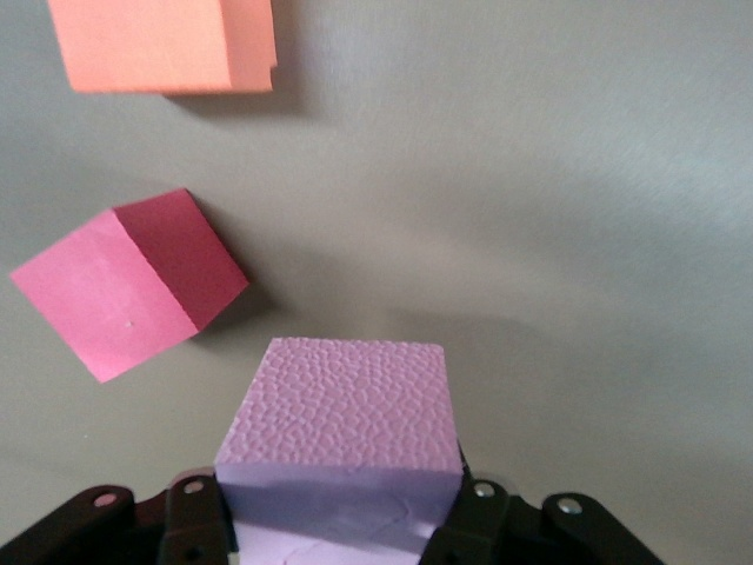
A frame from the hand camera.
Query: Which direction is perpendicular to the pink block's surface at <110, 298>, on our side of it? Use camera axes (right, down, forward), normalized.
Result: [-0.10, 0.34, -0.94]
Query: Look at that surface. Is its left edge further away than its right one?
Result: yes
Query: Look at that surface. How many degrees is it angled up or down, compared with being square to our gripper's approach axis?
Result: 15 degrees down
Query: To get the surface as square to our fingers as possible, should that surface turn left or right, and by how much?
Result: turn it 6 degrees right
